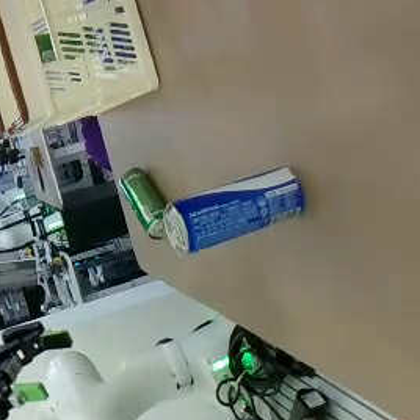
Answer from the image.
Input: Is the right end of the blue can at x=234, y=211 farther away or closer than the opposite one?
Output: Farther away
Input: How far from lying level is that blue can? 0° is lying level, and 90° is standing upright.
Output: 84 degrees
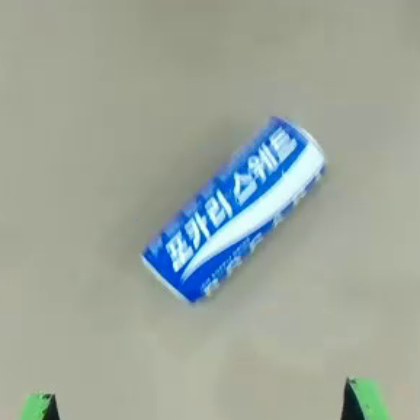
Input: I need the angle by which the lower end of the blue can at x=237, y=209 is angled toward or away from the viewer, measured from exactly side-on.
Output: Toward the viewer by 5 degrees
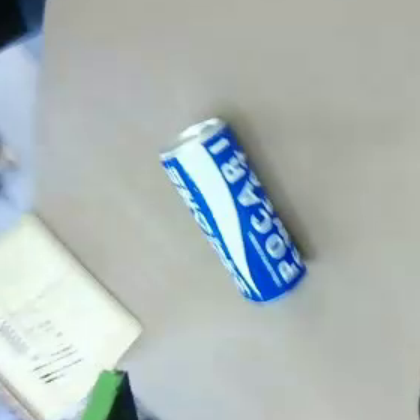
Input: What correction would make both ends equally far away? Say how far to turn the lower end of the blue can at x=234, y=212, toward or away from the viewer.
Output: Turn it toward the viewer by 20 degrees
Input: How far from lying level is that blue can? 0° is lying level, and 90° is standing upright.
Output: 1 degree
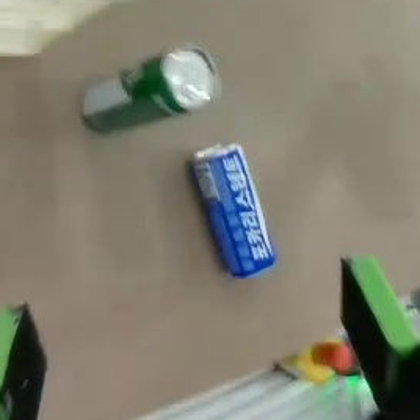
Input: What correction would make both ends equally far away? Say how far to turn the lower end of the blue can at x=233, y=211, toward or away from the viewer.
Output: Turn it toward the viewer by 12 degrees
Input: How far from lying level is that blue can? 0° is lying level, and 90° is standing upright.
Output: 1 degree
